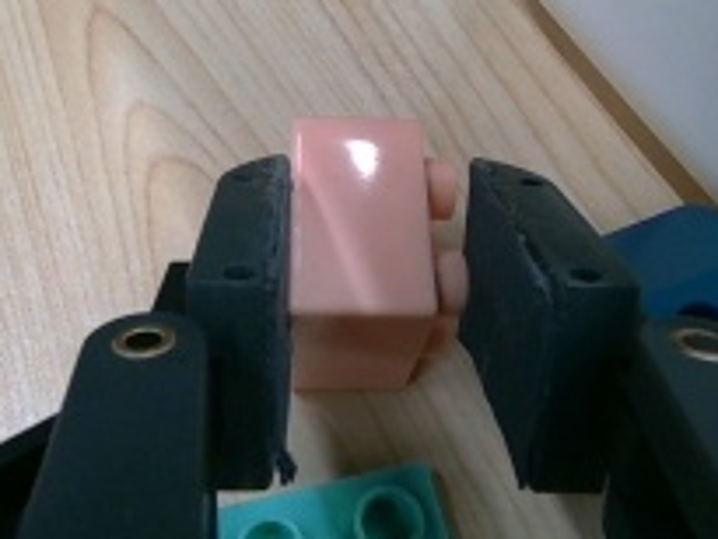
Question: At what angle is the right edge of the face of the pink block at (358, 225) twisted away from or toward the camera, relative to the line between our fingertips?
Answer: Toward by 1°

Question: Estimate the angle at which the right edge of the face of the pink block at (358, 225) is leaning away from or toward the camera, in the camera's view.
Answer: Away by 2°

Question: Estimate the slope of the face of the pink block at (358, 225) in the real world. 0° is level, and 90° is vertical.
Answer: 3°

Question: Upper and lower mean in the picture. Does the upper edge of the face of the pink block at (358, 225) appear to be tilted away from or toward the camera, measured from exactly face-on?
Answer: Away

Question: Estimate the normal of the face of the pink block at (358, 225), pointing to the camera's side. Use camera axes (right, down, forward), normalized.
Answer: (0.03, -0.48, -0.88)

